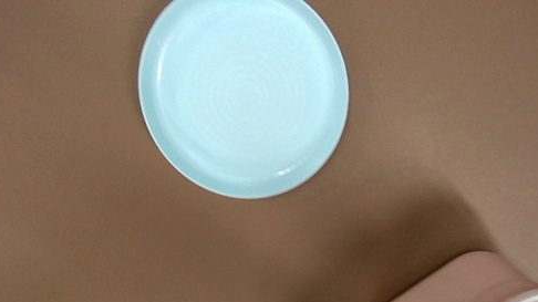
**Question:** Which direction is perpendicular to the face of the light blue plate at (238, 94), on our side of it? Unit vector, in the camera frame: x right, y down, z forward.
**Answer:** [0.04, 0.23, -0.97]

